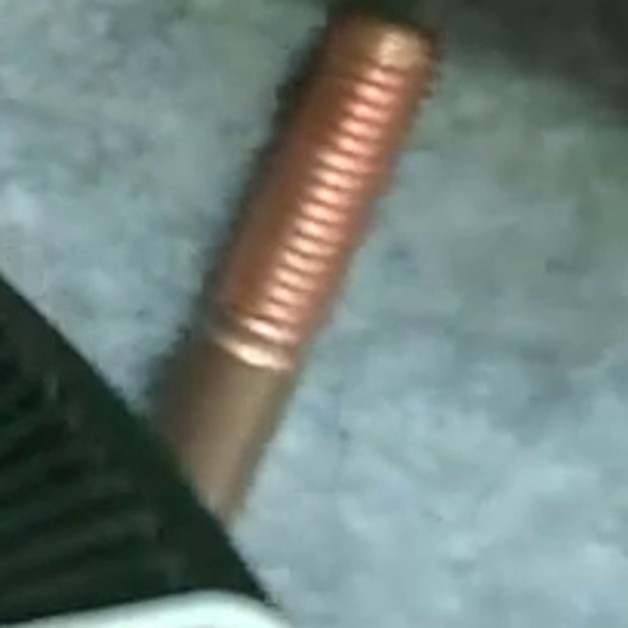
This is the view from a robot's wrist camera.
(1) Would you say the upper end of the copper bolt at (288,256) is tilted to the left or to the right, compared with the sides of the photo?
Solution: To the right
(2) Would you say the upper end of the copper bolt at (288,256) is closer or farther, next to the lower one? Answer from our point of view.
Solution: Closer
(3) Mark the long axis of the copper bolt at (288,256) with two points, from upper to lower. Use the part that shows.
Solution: (391,20) and (184,496)
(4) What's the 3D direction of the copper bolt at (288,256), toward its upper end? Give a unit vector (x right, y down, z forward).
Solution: [0.40, -0.86, -0.31]
